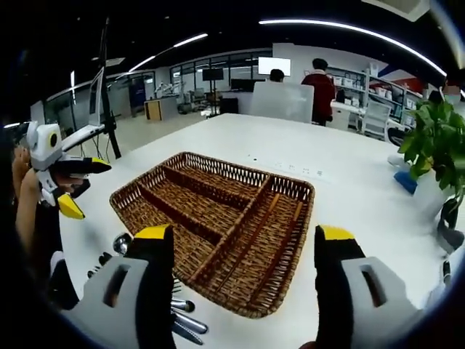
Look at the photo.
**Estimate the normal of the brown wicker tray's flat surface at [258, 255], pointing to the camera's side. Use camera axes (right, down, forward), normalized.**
x=-0.05, y=-0.83, z=-0.56

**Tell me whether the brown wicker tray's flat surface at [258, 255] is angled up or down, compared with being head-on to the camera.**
Up.

